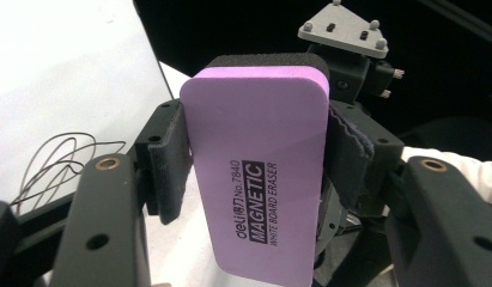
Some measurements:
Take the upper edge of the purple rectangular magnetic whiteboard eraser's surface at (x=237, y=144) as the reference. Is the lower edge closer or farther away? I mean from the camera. Farther away.
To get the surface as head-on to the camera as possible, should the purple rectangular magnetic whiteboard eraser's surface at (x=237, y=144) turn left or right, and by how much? Turn it 18° right.
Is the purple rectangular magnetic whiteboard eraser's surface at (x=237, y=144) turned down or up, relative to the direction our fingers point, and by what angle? 5° down.
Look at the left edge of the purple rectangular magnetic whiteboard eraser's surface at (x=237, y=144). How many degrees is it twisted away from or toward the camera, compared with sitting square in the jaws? 16° away.
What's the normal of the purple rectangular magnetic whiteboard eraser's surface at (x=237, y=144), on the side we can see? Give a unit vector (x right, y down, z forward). (-0.25, 0.36, -0.90)
